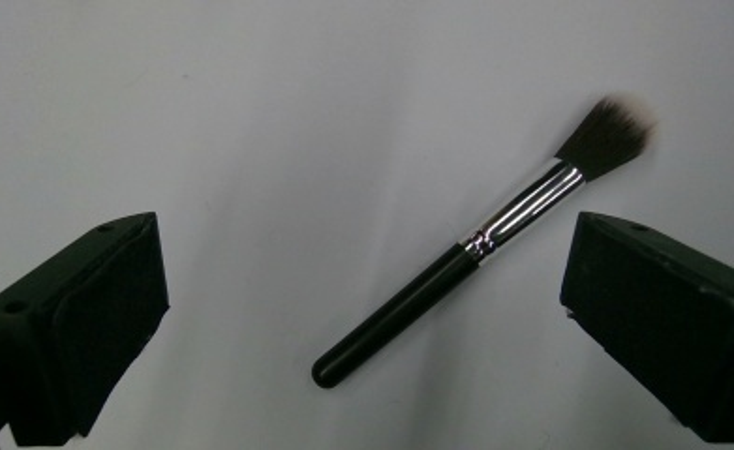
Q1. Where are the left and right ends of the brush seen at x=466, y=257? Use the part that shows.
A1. x=315, y=381 and x=645, y=108

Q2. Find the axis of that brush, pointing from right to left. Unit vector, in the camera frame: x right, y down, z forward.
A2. x=-0.76, y=0.65, z=0.02

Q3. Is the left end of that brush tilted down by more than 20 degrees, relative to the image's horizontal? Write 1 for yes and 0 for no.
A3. 1

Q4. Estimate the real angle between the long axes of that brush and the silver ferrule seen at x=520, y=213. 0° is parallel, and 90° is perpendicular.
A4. 2 degrees

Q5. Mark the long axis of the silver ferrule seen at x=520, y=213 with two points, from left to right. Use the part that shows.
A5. x=470, y=255 and x=574, y=167

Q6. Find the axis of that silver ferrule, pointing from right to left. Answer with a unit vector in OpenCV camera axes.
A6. x=-0.76, y=0.66, z=-0.01

